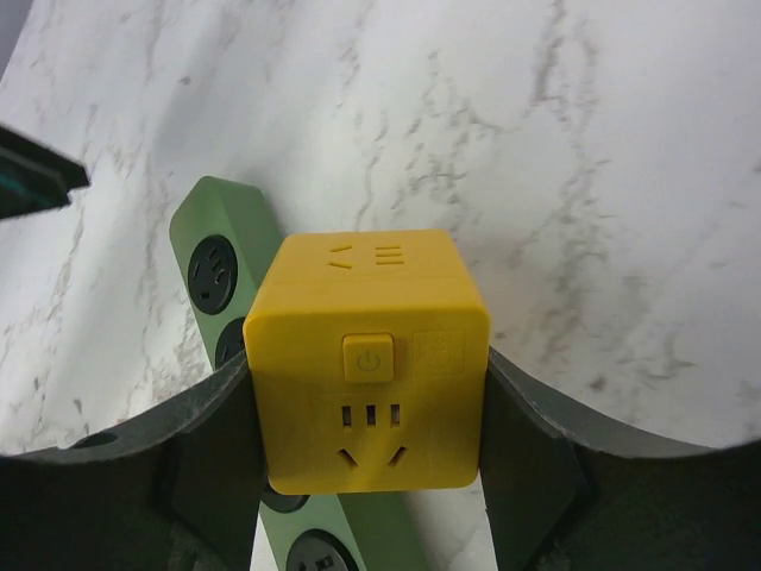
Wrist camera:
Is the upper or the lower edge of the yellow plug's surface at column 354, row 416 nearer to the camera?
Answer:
The upper edge
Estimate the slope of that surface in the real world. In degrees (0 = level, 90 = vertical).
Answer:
43°
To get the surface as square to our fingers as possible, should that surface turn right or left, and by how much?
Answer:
Turn it left by 1°
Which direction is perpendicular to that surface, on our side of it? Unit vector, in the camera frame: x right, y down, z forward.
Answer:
x=0.02, y=0.38, z=-0.92
